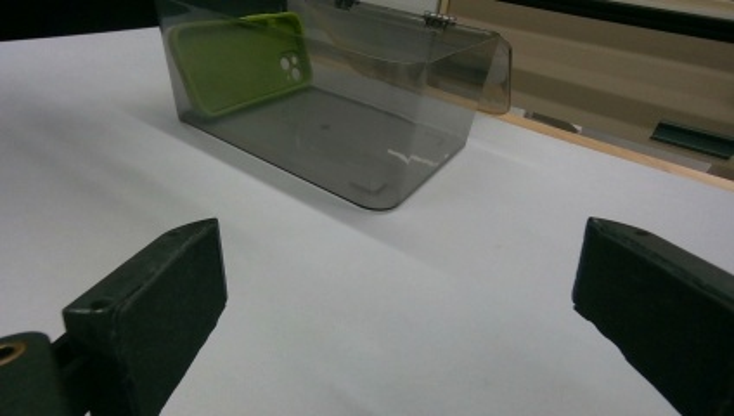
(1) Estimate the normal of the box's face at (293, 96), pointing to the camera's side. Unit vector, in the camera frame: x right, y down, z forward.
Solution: [-0.53, 0.44, -0.73]
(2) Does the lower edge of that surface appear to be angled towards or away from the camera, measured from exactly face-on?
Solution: away
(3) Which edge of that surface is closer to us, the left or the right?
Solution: the right edge
